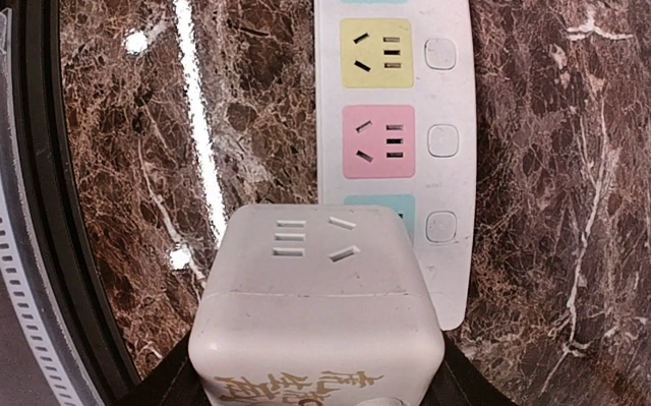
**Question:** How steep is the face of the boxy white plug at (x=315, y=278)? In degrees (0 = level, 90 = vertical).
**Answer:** 71°

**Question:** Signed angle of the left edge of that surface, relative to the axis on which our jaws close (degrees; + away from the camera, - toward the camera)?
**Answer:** -2

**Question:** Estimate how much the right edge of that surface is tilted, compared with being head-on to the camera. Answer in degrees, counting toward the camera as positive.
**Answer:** -2

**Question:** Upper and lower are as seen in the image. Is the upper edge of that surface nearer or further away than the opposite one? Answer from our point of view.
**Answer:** Further away

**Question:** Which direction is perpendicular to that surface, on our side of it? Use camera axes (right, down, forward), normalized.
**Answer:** (0.04, -0.86, -0.51)

